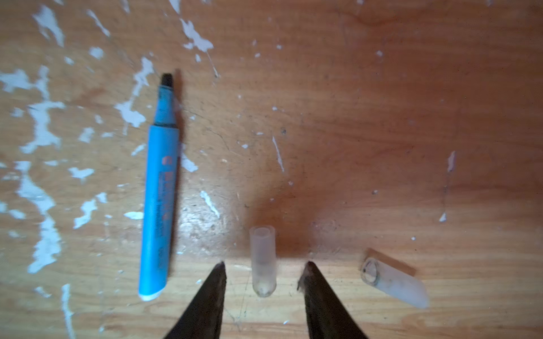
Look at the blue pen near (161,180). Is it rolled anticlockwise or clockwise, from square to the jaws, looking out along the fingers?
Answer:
clockwise
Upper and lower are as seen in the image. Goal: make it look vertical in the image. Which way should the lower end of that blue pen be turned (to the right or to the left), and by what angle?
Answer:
turn it to the right by 4°
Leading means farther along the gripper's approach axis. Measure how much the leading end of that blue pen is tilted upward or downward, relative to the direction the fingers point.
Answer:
upward by 71°
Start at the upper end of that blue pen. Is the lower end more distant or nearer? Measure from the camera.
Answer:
more distant
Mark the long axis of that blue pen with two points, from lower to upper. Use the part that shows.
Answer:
(152,299) and (169,73)
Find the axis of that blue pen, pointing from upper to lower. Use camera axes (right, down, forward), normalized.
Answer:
(-0.15, 0.98, 0.15)
